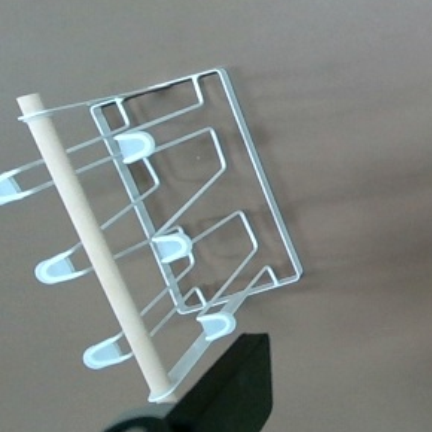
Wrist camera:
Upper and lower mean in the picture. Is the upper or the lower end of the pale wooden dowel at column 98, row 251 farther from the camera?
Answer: the lower end
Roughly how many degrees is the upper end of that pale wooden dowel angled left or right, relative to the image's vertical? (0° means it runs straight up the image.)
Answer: left by 25 degrees
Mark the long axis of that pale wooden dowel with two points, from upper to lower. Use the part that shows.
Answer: column 26, row 95 and column 167, row 402
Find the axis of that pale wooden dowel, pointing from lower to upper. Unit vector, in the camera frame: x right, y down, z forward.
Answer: [-0.36, -0.91, -0.22]
